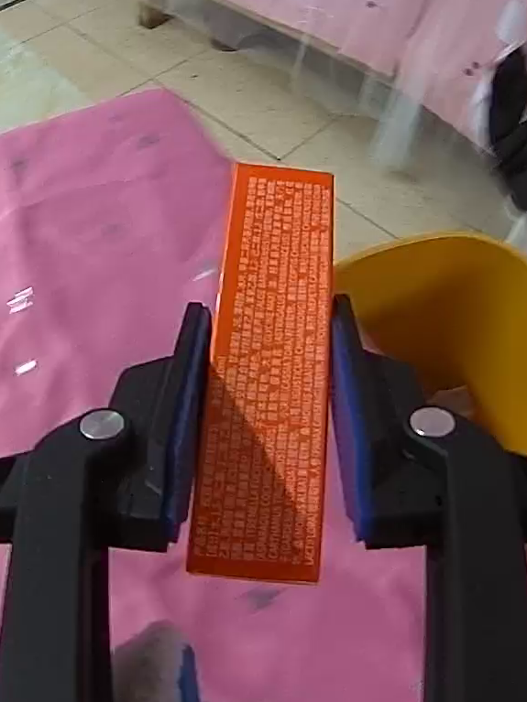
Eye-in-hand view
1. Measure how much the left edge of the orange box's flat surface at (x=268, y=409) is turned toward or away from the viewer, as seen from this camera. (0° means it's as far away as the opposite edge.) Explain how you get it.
Normal (right, down, forward): (0.00, -0.36, -0.93)
Result: 0 degrees
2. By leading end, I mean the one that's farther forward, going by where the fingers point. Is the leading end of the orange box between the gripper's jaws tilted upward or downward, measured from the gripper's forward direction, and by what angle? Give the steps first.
Ends: upper (x=286, y=166); lower (x=252, y=580)
Axis, lower to upper (right, down, forward): (0.08, -0.93, 0.36)
Fingers: (-0.01, -0.54, 0.84)
Result: 36 degrees up
